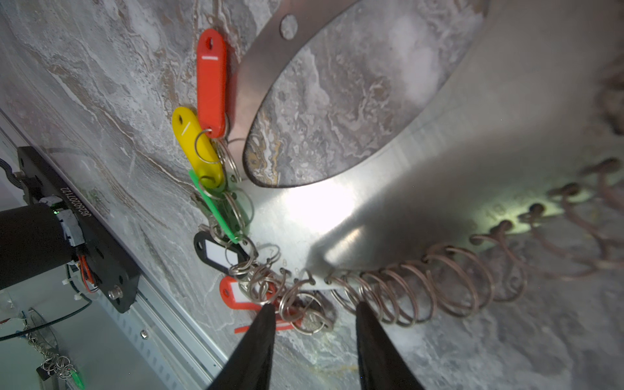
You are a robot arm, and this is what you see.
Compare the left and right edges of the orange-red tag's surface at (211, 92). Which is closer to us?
The right edge

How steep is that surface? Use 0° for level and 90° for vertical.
1 degree

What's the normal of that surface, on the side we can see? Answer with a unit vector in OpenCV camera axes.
x=-0.43, y=0.26, z=-0.86

